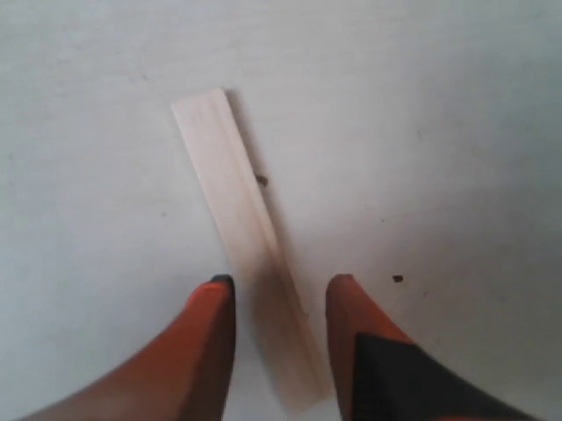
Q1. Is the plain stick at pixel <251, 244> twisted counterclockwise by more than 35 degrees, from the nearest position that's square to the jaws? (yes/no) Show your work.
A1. Ends: upper <197, 94>; lower <309, 406>
Axis, lower to upper (right, down, forward): (-0.34, -0.94, -0.03)
Fingers: (0.00, -0.39, 0.92)
Result: no

